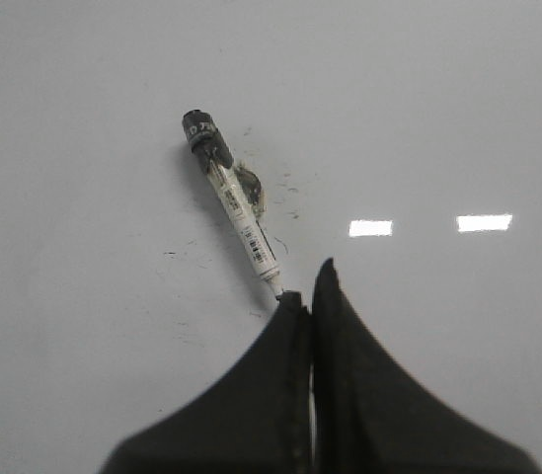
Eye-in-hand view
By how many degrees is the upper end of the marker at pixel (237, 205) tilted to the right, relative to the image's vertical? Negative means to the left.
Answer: -25
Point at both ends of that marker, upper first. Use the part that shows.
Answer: (193, 110) and (280, 297)
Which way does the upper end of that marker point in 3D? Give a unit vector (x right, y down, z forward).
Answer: [-0.42, -0.91, 0.01]
